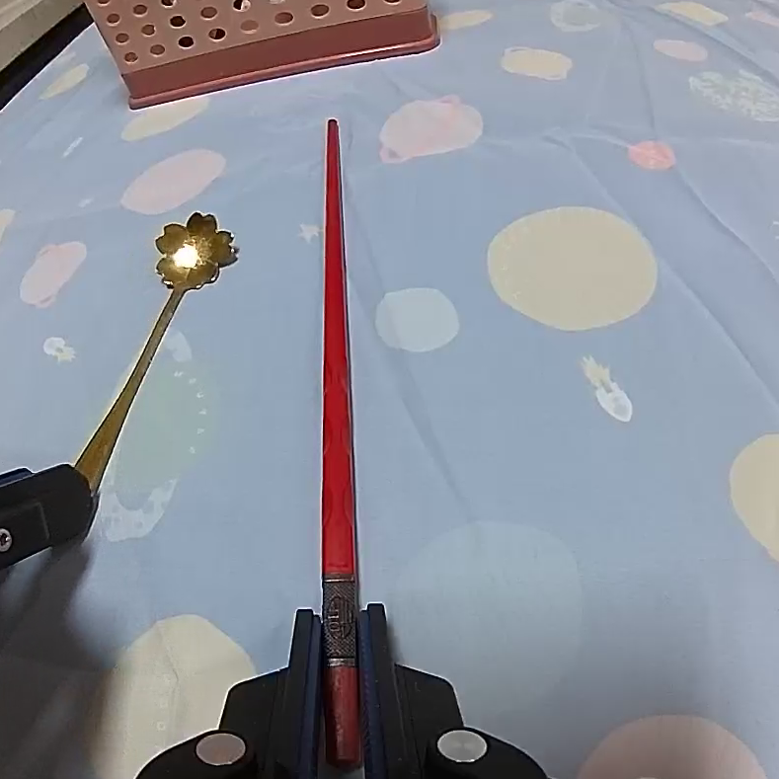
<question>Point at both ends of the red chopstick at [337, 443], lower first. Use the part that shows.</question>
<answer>[344, 768] and [332, 119]</answer>
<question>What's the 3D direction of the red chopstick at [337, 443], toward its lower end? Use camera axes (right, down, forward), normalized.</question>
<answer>(0.06, 0.77, -0.63)</answer>
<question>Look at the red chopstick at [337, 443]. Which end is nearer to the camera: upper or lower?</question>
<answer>Lower.</answer>
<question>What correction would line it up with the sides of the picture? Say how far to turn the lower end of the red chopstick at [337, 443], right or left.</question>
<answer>Turn it left by 1°.</answer>
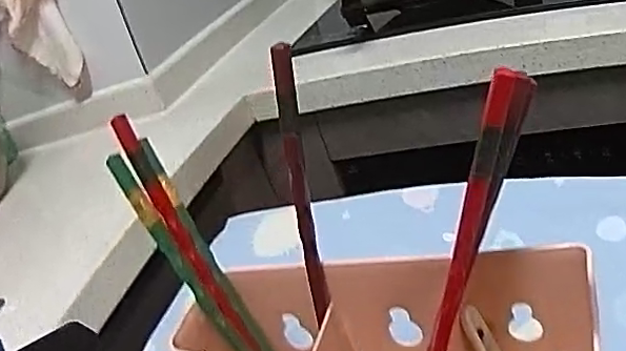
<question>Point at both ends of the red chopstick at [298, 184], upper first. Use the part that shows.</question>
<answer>[278, 42] and [325, 324]</answer>
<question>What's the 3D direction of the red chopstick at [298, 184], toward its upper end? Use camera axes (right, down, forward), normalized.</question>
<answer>(-0.15, -0.92, -0.36)</answer>
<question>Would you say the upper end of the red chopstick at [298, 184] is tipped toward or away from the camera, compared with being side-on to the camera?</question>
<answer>Toward.</answer>
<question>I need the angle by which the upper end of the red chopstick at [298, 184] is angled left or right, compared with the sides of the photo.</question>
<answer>Left by 9°.</answer>
